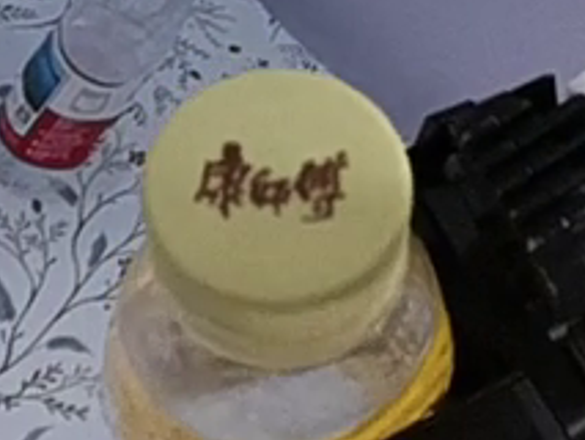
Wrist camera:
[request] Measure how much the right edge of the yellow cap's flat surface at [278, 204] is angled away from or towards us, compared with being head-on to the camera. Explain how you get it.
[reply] Normal (right, down, forward): (-0.07, -0.27, -0.96)
Result: Towards by 5 degrees
